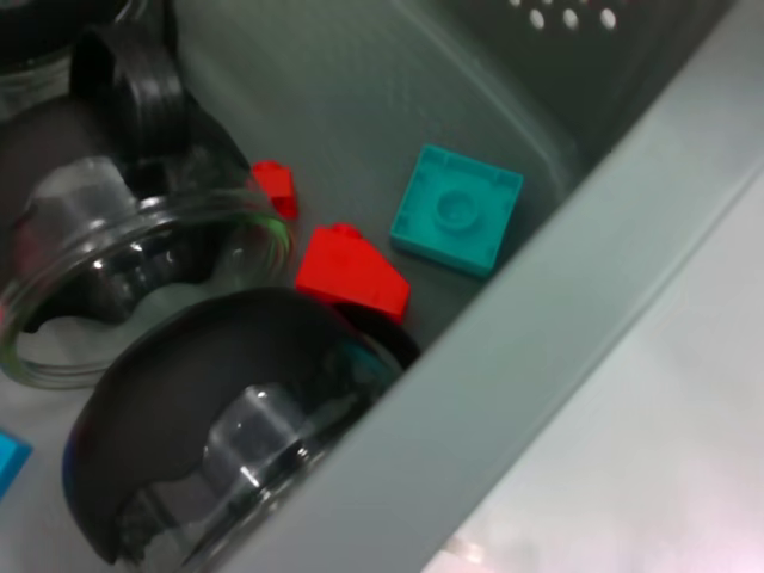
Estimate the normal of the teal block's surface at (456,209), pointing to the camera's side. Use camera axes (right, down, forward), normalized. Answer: x=-0.03, y=-0.35, z=-0.94
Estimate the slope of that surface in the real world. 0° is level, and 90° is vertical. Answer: 4°
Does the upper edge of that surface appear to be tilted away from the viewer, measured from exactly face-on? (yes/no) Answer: Yes
